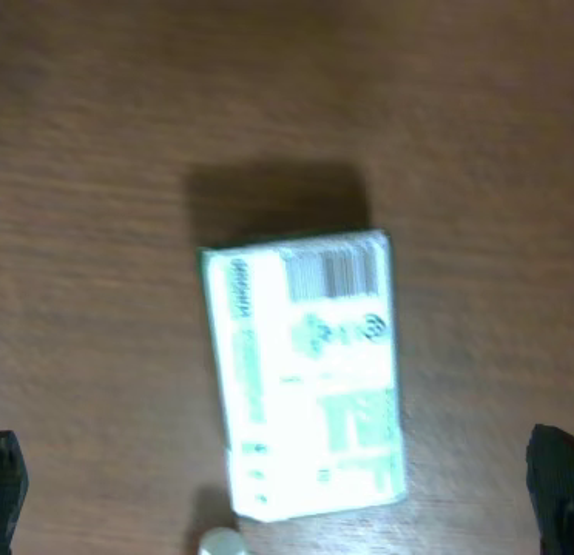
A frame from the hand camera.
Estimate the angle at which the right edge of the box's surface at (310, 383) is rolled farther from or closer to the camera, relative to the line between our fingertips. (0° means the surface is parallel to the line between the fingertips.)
Farther by 1°
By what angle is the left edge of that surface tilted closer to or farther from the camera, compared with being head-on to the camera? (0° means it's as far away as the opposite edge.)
Closer by 6°
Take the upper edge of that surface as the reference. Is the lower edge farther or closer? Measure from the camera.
Farther
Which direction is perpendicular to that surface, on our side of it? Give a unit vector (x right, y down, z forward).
x=0.06, y=0.17, z=-0.98
